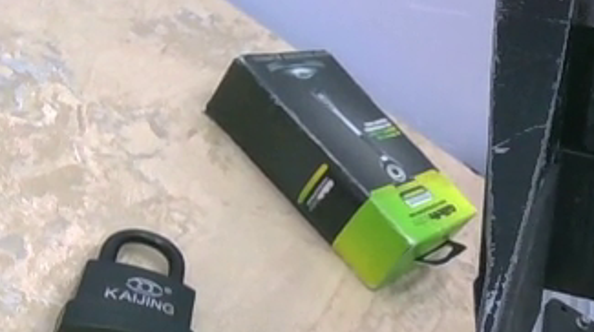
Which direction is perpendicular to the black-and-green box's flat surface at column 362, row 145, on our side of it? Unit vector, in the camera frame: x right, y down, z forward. (0.45, -0.68, -0.58)
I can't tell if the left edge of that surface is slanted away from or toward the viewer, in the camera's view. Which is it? Toward
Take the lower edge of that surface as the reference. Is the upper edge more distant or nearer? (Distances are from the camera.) More distant
